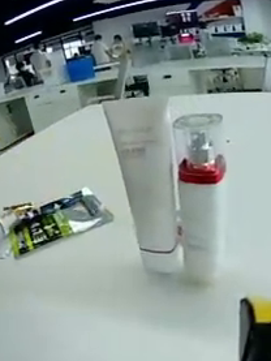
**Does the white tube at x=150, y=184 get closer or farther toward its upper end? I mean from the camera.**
closer

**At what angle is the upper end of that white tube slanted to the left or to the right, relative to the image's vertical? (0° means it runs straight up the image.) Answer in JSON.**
{"direction": "left", "degrees": 9}

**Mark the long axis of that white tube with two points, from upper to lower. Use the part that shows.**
x=134, y=96 and x=162, y=273

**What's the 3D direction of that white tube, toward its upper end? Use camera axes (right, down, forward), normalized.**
x=-0.17, y=-0.91, z=-0.39

